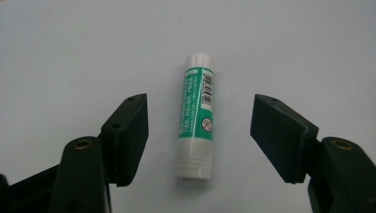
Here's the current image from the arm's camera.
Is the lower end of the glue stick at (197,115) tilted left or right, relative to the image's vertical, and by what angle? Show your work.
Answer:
Ends: lower (192,177); upper (201,53)
Result: left by 4 degrees
